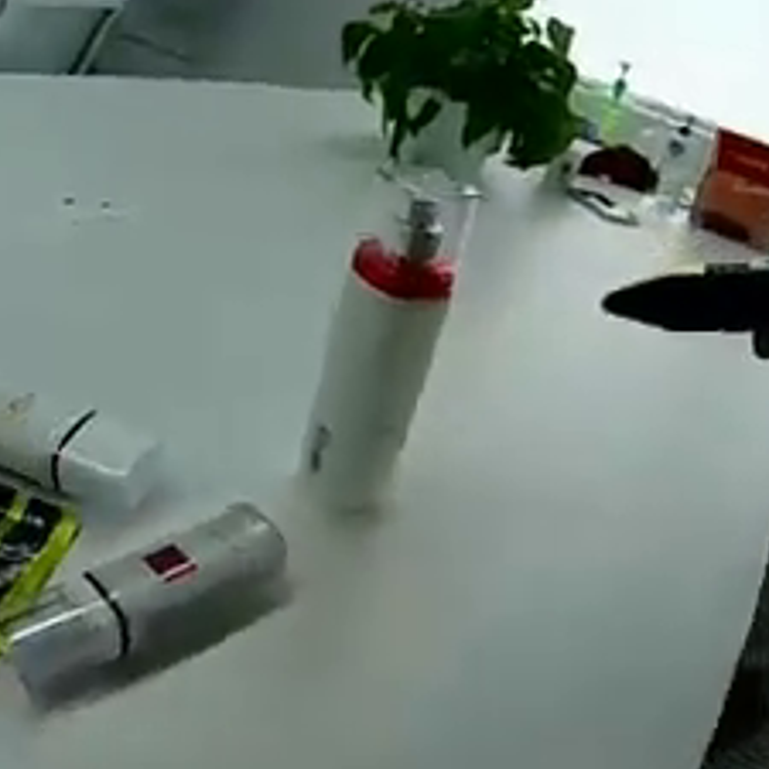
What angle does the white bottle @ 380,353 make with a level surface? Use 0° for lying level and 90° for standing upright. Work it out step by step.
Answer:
Ends: upper 422,196; lower 337,508
Axis, lower to upper (right, down, forward): x=0.24, y=-0.86, z=-0.45
Up: x=0.26, y=-0.84, z=-0.48
Result: 87°
